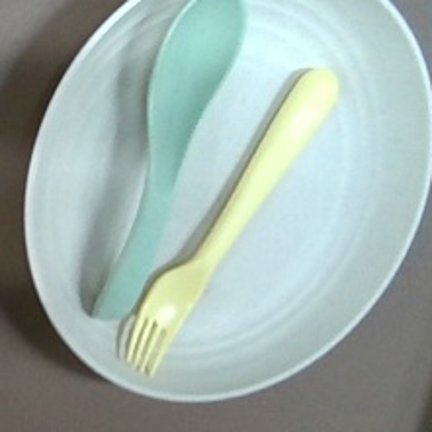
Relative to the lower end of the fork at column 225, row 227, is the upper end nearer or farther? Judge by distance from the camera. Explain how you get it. Ends: upper column 334, row 72; lower column 128, row 363
Axis, lower to upper (right, down, forward): [0.54, -0.83, 0.15]
Result: Farther
